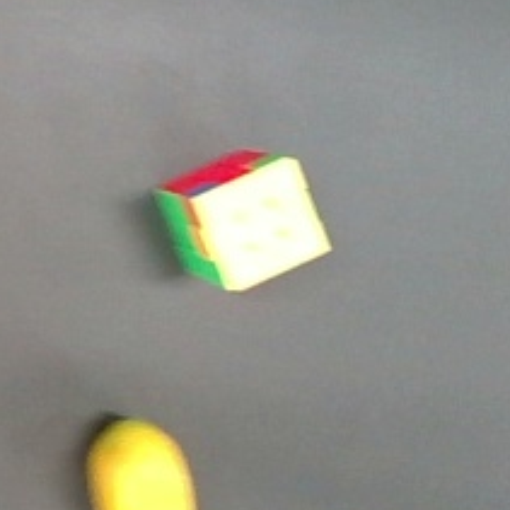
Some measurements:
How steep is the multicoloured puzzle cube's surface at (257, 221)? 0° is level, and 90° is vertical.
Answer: 1 degree.
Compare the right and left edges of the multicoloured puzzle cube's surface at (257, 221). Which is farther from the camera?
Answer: The right edge.
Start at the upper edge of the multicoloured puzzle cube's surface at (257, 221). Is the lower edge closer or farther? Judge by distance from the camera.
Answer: Farther.
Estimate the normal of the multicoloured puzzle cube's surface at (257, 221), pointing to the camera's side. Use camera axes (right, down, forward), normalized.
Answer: [0.44, 0.16, -0.88]
